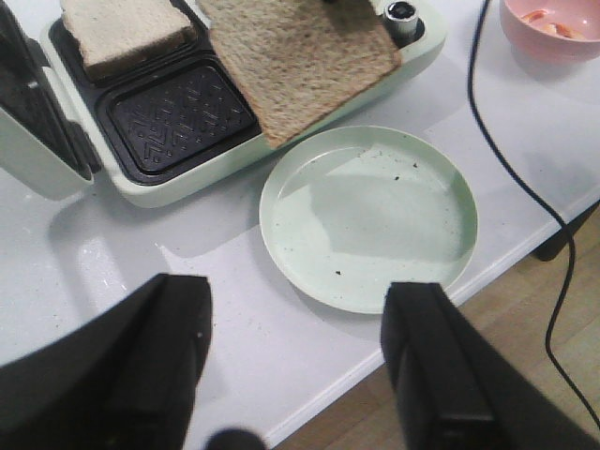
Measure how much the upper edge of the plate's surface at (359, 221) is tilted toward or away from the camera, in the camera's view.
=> Away from the camera by 28°.
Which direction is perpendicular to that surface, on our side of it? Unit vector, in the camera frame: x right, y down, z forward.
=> x=-0.03, y=-0.47, z=-0.88
